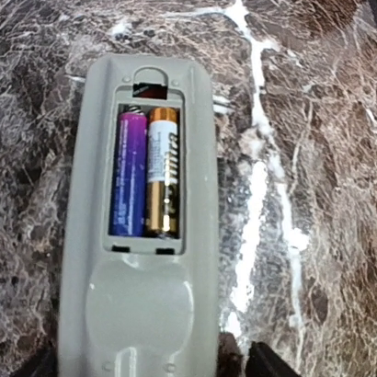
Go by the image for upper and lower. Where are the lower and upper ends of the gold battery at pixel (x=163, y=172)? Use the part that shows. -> (x=162, y=237) and (x=163, y=108)
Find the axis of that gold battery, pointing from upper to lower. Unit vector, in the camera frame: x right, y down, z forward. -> [0.01, 0.94, -0.33]
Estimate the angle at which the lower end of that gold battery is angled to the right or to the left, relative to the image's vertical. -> to the left by 1°
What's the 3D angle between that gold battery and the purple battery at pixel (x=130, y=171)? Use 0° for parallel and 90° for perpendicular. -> 2°
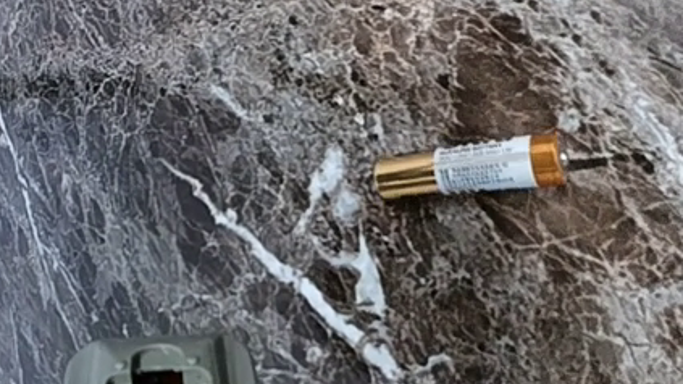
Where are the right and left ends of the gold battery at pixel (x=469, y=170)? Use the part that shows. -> (x=563, y=161) and (x=375, y=181)
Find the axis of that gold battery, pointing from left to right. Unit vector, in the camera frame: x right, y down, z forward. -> [0.80, -0.12, -0.58]
